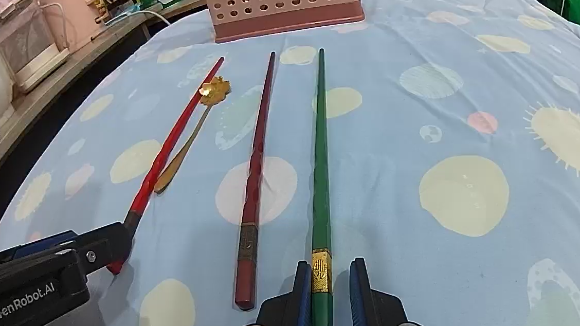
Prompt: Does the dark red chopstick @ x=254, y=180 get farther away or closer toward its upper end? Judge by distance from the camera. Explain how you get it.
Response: Ends: upper x=273, y=52; lower x=243, y=309
Axis, lower to upper (right, down, forward): [0.01, -0.68, 0.74]
Result: farther away

